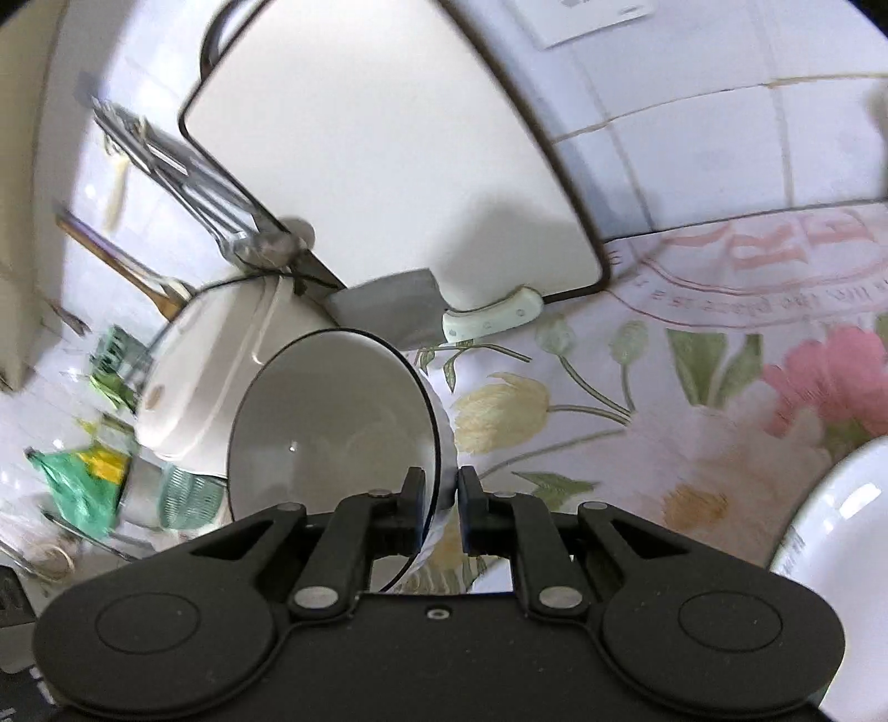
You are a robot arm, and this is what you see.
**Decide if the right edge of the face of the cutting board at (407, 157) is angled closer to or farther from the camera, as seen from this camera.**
Closer.

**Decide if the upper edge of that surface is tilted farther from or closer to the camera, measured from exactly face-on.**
Closer.

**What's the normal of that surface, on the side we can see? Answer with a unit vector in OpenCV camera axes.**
[-0.27, 0.79, -0.55]

